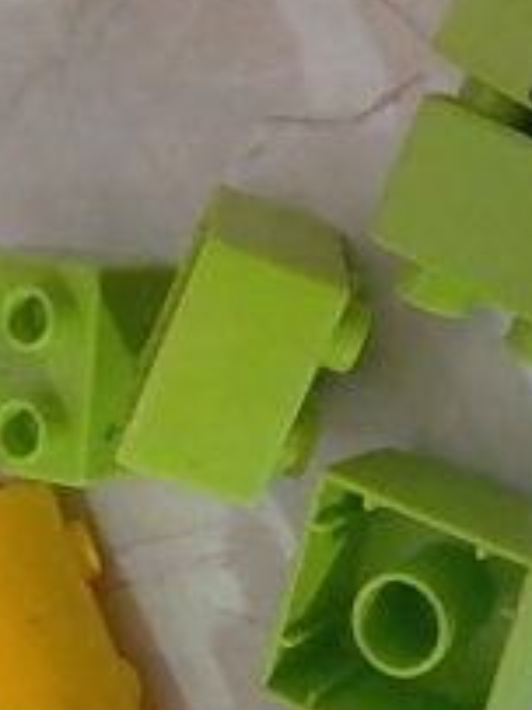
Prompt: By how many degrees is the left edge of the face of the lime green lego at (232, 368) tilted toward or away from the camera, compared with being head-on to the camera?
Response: 2° away

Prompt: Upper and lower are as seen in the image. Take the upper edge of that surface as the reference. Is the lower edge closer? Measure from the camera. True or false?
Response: False

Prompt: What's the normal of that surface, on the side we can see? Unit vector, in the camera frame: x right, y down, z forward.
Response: x=-0.01, y=0.36, z=-0.93

